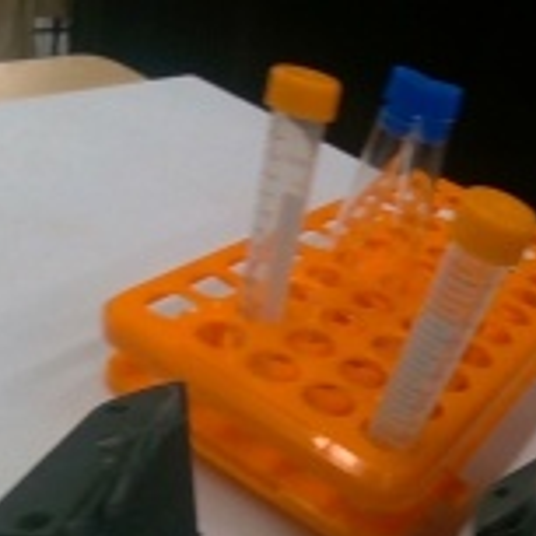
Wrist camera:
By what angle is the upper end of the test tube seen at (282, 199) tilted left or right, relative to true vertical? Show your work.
Ends: upper (308, 69); lower (258, 320)
Axis, lower to upper (right, down, forward): (0.19, -0.89, -0.41)
Up: (0.18, -0.85, -0.49)
Result: 0°.

